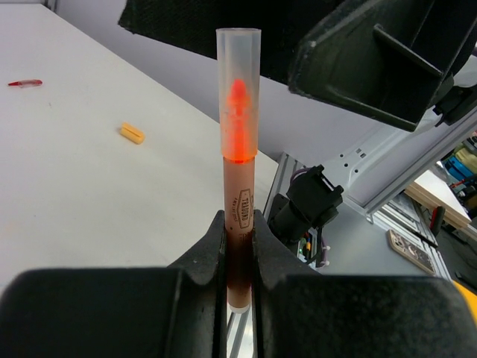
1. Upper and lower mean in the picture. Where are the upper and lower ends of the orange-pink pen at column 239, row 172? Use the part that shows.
column 238, row 28 and column 240, row 312
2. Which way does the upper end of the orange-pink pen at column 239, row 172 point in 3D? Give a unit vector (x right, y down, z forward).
(-0.01, -0.89, -0.46)
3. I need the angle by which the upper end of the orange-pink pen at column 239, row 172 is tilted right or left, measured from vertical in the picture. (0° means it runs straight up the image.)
0 degrees
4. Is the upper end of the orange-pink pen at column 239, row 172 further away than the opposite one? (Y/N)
N
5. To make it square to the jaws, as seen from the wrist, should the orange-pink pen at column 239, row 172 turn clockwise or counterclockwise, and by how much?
0 degrees
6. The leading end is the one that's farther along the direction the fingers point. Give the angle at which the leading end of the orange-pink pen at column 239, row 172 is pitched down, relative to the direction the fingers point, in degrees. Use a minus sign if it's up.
-67
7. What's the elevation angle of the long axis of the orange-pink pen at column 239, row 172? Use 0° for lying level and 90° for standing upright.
58 degrees
